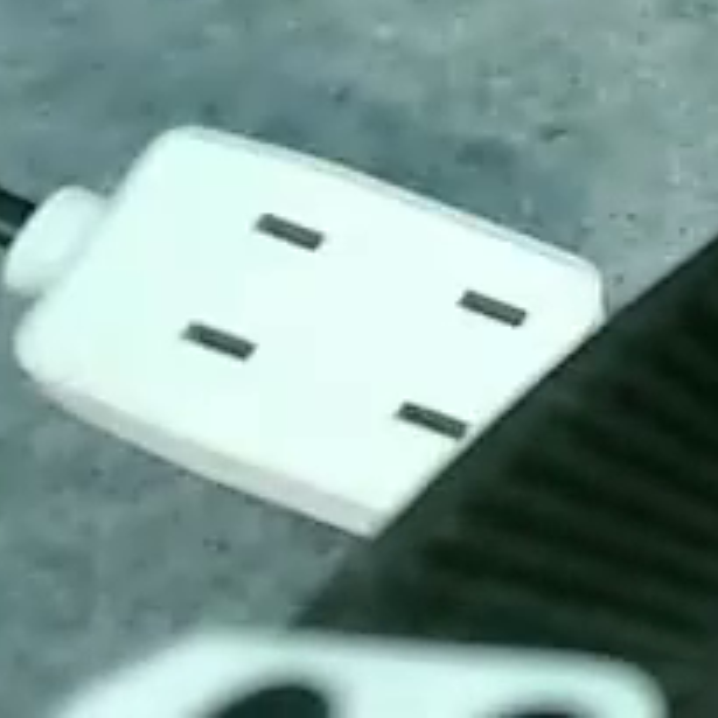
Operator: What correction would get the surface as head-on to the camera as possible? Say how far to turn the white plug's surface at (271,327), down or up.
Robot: Turn it down by 15°.
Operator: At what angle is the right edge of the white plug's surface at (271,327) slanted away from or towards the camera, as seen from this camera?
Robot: Towards by 15°.
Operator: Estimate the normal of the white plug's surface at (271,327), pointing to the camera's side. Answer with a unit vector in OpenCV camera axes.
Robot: x=-0.21, y=-0.22, z=-0.95
